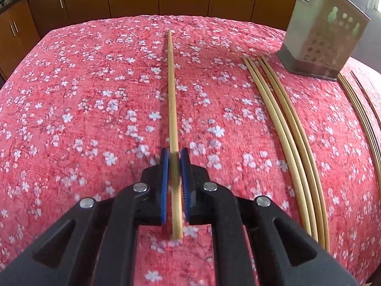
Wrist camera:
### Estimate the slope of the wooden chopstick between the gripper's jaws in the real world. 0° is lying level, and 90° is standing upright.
1 degree

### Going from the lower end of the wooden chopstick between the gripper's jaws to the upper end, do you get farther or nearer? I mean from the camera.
farther

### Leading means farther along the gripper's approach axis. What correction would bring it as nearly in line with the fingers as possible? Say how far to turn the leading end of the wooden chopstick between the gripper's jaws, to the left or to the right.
turn it to the right by 2 degrees

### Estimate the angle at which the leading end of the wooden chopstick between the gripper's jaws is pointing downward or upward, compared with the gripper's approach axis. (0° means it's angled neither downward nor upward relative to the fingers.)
upward by 36 degrees

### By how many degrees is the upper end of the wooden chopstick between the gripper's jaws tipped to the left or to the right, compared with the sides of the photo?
to the left by 2 degrees

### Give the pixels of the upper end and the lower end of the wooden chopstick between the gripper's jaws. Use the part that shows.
(169, 30) and (177, 239)

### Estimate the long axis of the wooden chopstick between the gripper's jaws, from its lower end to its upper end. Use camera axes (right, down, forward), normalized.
x=-0.09, y=-0.88, z=0.47

